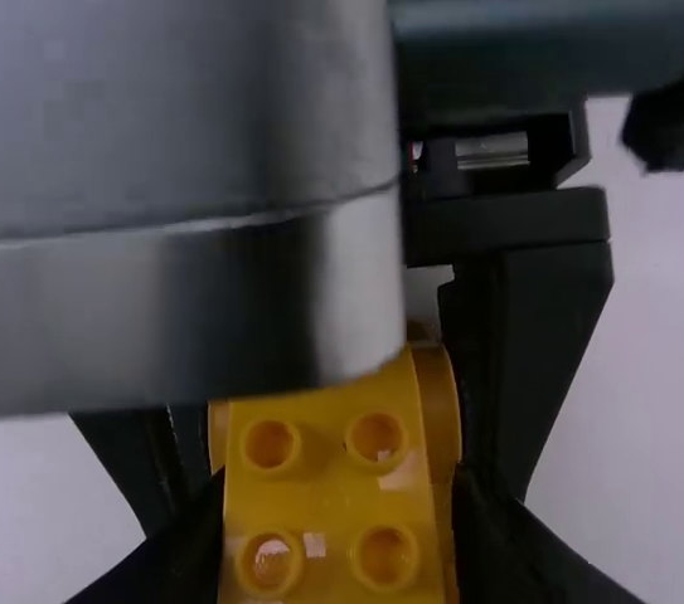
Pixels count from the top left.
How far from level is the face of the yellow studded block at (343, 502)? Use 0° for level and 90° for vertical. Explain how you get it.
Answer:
Normal (right, down, forward): x=0.02, y=-0.43, z=-0.90
Up: x=-0.05, y=-0.49, z=-0.87
Result: 6 degrees
